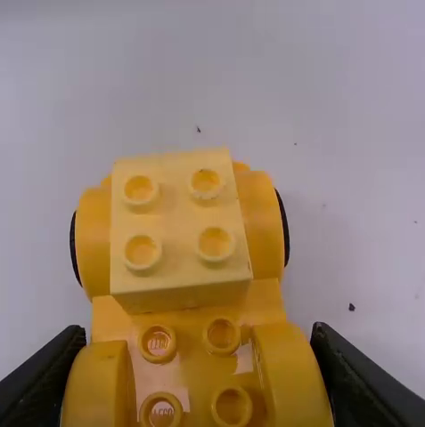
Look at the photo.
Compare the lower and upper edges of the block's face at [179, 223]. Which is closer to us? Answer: Lower
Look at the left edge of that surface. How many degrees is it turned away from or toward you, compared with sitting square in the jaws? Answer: Away by 2°
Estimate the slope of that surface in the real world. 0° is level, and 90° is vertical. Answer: 4°
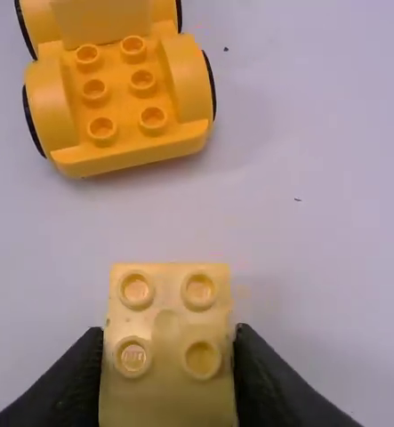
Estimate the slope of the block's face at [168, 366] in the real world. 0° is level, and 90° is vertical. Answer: 5°
